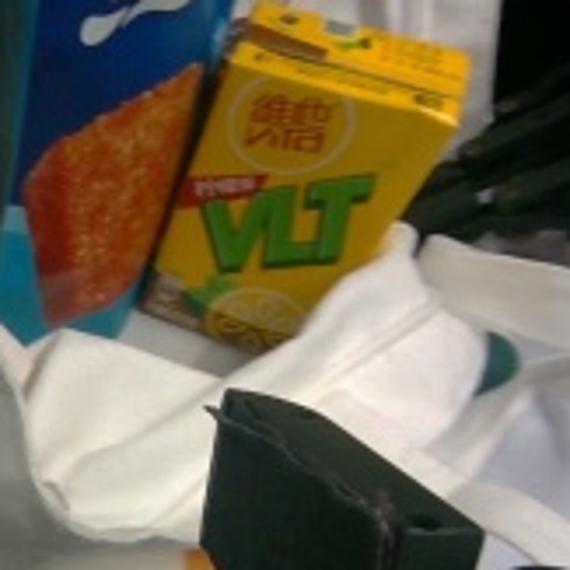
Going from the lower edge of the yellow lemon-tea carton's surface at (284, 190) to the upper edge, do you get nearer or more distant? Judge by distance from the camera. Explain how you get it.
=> Normal (right, down, forward): [-0.16, 0.60, -0.78]
Result: Nearer
